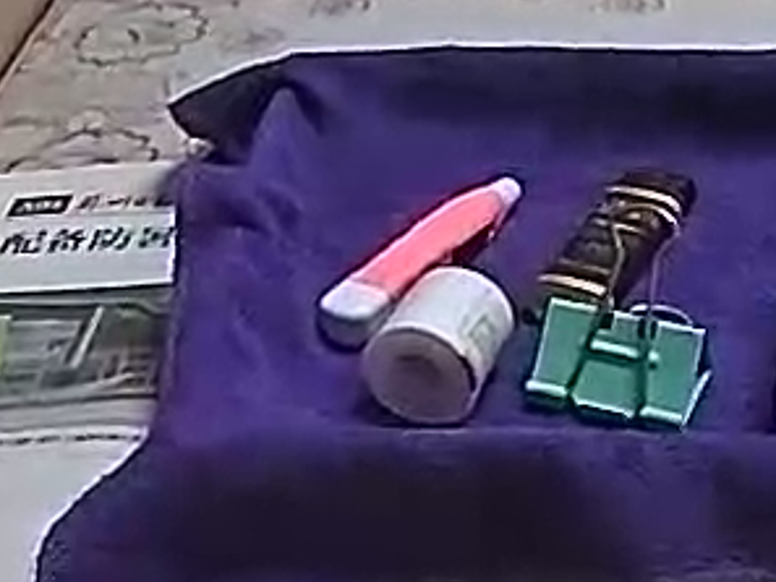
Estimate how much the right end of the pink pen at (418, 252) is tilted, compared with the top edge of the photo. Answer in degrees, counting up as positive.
37
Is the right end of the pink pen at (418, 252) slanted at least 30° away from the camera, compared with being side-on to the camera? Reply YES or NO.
YES
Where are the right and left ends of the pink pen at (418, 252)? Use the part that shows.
(517, 180) and (320, 327)
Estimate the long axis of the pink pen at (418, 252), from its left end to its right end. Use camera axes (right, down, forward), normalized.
[0.57, -0.45, 0.68]
